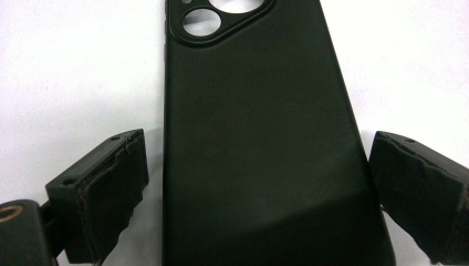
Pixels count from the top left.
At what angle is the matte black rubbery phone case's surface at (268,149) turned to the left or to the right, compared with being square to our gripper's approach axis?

1° left

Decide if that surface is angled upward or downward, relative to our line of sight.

up

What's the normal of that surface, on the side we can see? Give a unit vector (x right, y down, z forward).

[-0.02, -0.30, -0.95]

